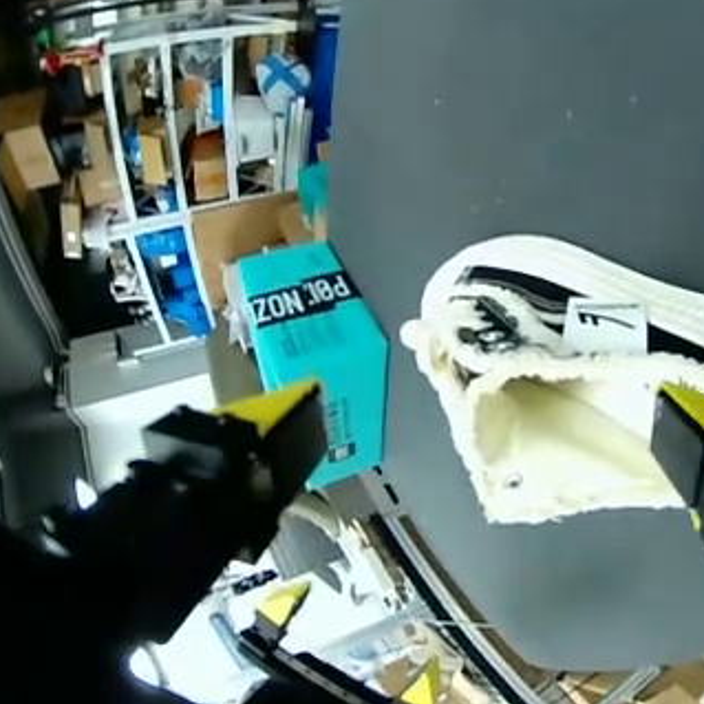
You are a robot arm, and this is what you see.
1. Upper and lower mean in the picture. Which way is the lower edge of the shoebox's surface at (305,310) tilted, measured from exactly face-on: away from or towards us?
Towards.
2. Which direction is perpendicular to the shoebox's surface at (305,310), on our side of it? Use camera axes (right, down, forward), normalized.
x=0.01, y=-0.63, z=-0.78
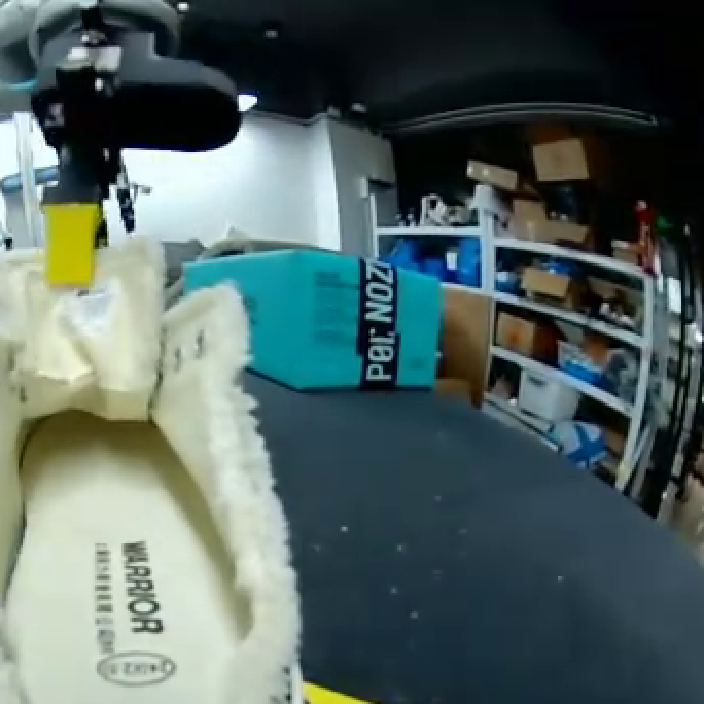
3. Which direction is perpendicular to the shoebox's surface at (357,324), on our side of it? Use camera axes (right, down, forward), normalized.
x=0.63, y=0.16, z=-0.76
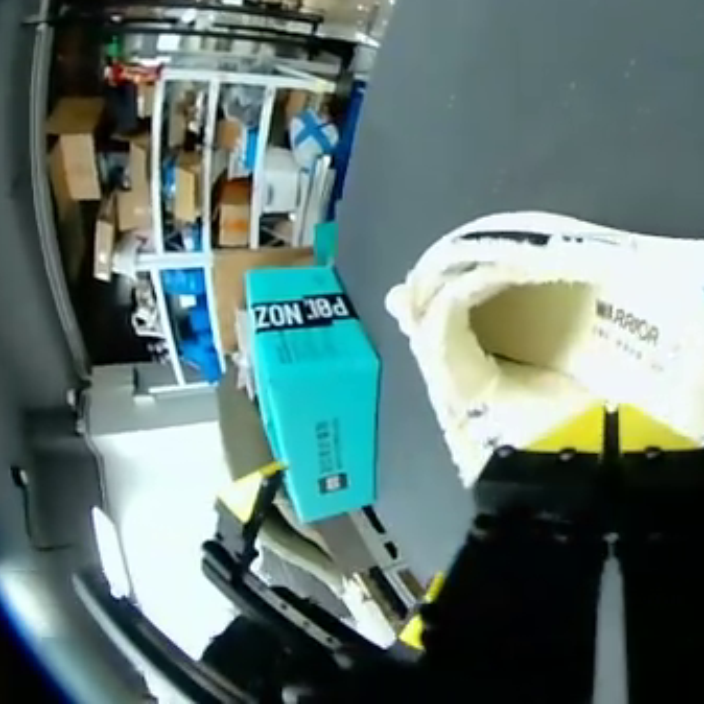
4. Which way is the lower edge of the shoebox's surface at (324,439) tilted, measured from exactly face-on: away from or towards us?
Away.
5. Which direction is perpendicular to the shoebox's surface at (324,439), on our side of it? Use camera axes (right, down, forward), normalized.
x=0.31, y=0.65, z=-0.69
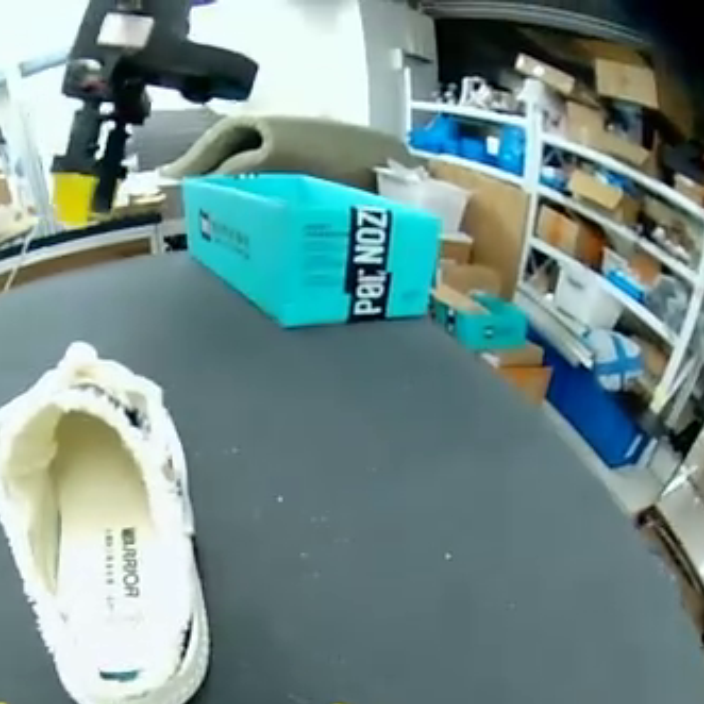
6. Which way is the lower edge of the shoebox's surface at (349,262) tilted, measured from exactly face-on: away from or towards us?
Away.
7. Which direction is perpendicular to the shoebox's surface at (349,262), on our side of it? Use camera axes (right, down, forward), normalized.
x=0.54, y=0.45, z=-0.71
